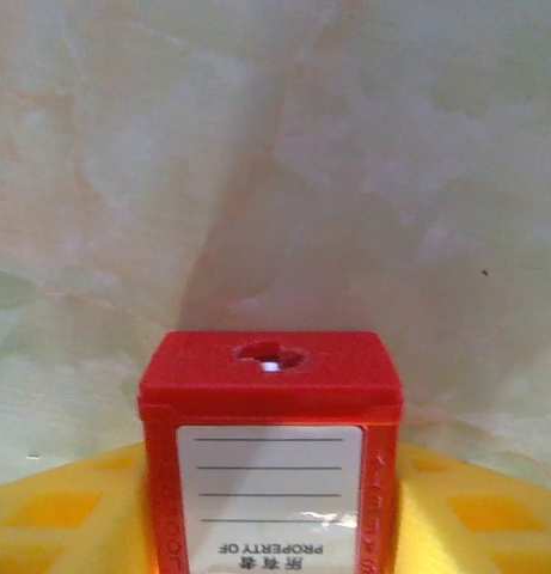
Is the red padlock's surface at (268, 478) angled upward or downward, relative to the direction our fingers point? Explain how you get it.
Normal (right, down, forward): (-0.02, 0.31, -0.95)
Fingers: (0.00, -0.49, 0.87)
Result: Up
